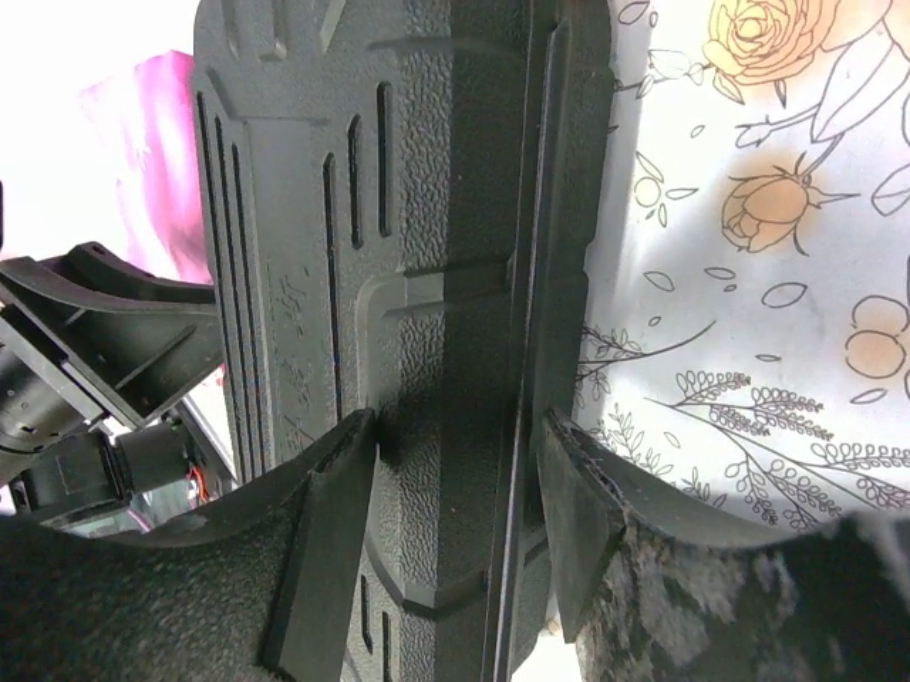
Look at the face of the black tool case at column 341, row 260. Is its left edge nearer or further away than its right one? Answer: Further away.
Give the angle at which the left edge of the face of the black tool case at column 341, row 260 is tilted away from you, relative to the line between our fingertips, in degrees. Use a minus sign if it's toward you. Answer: 49
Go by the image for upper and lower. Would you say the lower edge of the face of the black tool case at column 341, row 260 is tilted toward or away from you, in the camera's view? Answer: Away.
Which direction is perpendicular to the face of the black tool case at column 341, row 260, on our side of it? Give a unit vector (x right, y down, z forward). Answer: x=-0.77, y=0.19, z=-0.61
